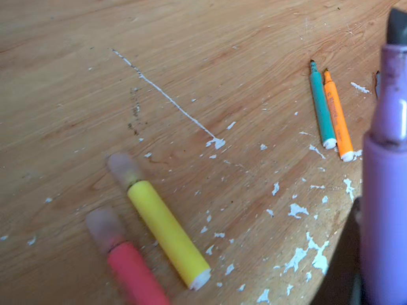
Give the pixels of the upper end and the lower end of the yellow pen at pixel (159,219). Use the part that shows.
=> (114,153) and (203,285)
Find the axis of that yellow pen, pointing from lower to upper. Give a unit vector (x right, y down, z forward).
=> (-0.54, -0.71, 0.46)
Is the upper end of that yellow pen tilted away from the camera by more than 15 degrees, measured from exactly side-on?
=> Yes.
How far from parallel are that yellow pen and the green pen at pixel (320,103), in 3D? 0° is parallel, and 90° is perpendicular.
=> 33 degrees.
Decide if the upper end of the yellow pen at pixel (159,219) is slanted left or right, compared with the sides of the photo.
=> Left.
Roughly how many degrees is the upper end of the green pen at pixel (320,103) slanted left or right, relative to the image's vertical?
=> Left by 11 degrees.
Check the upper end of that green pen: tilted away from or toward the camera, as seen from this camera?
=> Away from the camera.
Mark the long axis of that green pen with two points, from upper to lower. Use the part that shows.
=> (311,59) and (330,149)
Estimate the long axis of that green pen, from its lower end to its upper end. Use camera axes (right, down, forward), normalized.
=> (-0.01, -0.89, 0.45)
